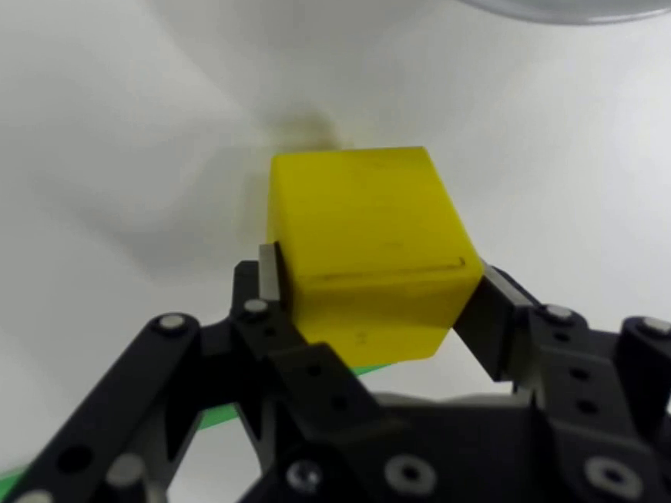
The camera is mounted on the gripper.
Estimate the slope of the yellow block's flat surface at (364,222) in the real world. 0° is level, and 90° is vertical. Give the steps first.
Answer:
Normal (right, down, forward): [0.11, -0.64, -0.76]
Up: [0.25, 0.46, -0.85]
Result: 67 deg
